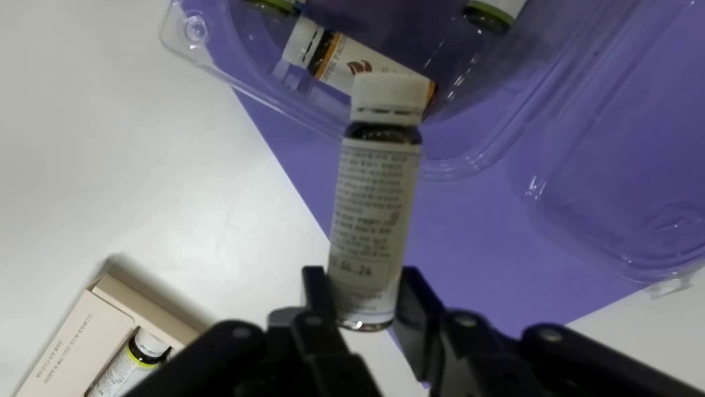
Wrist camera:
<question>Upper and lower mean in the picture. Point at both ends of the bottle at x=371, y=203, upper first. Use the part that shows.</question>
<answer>x=386, y=69 and x=357, y=331</answer>
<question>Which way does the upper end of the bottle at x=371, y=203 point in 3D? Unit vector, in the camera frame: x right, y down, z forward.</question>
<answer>[0.10, -0.99, -0.07]</answer>
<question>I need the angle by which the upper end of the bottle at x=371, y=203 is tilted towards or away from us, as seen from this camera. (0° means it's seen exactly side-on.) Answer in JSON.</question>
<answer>{"direction": "towards", "degrees": 5}</answer>
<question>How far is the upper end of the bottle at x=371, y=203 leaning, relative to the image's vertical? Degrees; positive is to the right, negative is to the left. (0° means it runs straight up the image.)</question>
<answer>6</answer>
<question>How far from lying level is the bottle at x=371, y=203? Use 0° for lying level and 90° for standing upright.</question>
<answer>12 degrees</answer>
